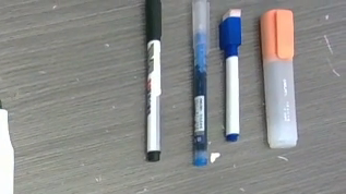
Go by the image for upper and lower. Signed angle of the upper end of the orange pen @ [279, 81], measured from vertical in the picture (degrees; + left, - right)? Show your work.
Ends: upper [276, 8]; lower [283, 148]
Result: 3
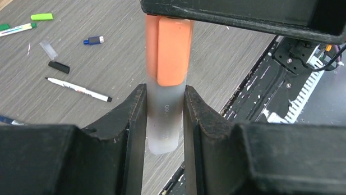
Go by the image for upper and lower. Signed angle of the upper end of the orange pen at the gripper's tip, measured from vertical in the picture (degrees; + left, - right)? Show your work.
Ends: upper [170, 16]; lower [161, 154]
Result: -4
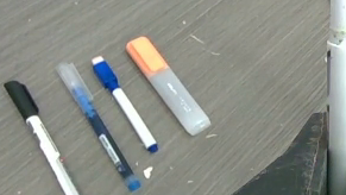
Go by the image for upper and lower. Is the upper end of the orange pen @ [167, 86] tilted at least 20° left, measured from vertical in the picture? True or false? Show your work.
Ends: upper [132, 39]; lower [202, 131]
Result: true
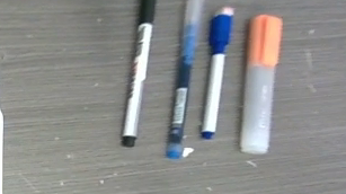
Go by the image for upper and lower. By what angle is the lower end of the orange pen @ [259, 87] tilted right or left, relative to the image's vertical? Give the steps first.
Ends: lower [252, 153]; upper [267, 14]
Result: left by 6°
